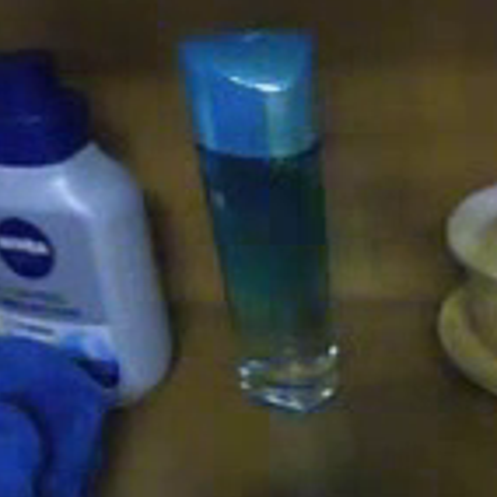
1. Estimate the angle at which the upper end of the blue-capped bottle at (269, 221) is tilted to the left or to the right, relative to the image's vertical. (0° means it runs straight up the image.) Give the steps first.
Ends: upper (242, 32); lower (294, 411)
Result: left by 8 degrees
